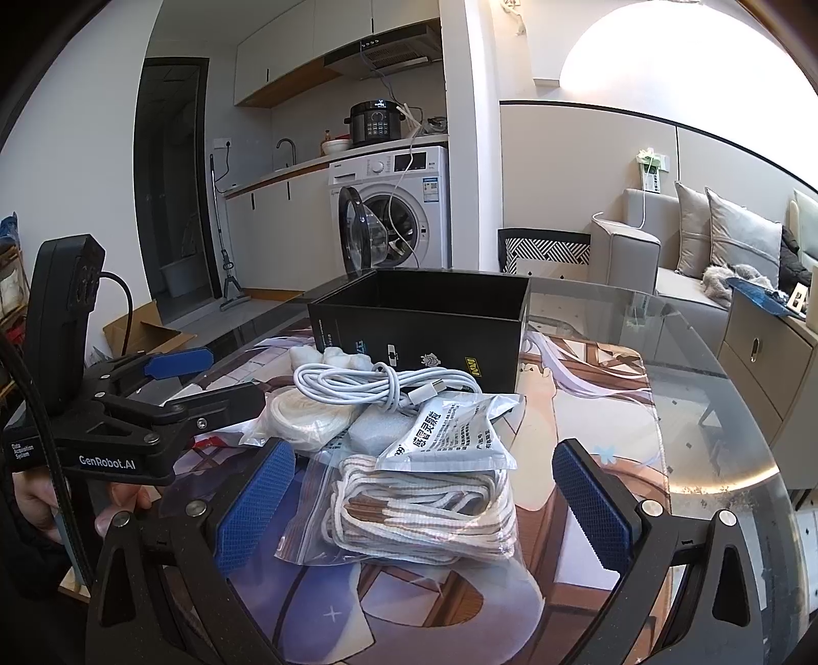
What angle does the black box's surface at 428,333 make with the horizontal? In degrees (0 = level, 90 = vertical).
90°.
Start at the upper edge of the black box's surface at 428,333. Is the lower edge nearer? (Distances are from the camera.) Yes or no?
No.
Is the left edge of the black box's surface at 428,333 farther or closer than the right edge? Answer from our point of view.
Farther.
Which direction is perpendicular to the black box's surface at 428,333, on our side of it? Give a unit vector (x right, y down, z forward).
[-0.40, 0.39, -0.83]
